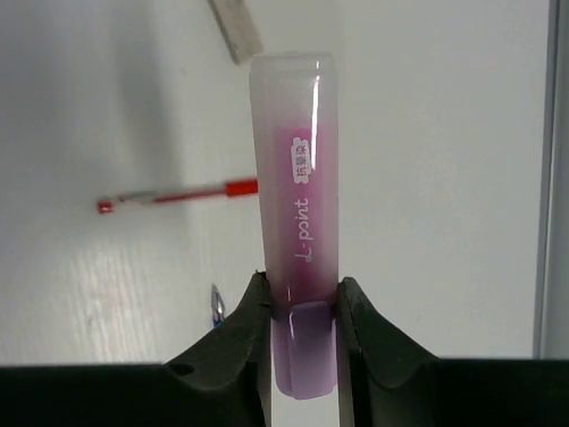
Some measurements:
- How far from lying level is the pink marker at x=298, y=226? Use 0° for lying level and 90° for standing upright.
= 9 degrees
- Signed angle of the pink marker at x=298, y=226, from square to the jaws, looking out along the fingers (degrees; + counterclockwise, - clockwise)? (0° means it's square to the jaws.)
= 1
